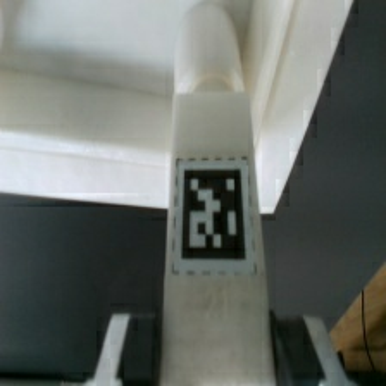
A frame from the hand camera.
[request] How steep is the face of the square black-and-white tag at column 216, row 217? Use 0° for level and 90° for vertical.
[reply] 81°
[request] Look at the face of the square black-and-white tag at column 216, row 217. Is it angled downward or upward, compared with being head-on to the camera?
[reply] upward
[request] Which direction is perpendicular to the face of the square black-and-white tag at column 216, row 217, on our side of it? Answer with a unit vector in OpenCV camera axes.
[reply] x=0.01, y=-0.47, z=-0.88
